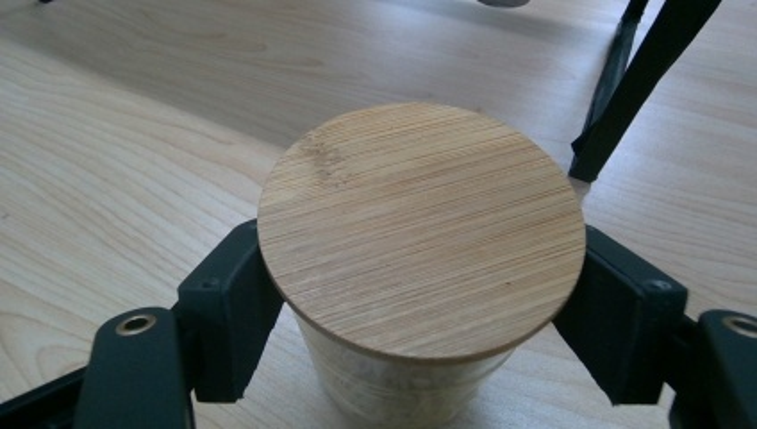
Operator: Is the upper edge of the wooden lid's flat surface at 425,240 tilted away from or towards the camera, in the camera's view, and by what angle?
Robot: Away by 32°.
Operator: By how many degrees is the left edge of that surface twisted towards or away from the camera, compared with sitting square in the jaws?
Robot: Towards by 1°.
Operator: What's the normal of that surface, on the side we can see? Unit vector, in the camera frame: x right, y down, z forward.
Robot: [0.02, -0.58, -0.81]
